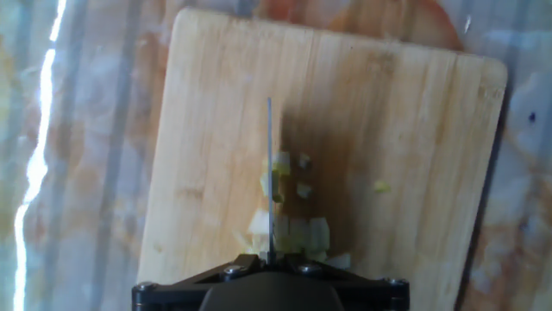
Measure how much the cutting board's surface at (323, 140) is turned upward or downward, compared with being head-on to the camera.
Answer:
5 deg down
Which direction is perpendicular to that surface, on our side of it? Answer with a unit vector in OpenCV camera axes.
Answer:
(-0.02, 0.12, -0.99)
